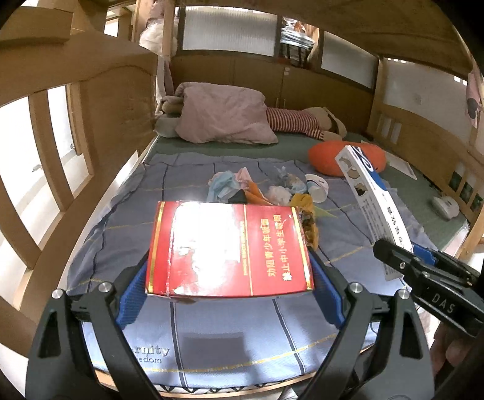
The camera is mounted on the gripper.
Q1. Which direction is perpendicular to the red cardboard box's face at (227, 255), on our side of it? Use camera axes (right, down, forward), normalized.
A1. x=0.14, y=-0.58, z=-0.81

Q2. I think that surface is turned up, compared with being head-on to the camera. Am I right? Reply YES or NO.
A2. YES

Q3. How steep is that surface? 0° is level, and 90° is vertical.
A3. 18 degrees.

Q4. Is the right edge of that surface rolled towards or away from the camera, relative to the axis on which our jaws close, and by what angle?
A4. Away by 4 degrees.

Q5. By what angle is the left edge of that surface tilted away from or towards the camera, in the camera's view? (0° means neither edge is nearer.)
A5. Towards by 4 degrees.

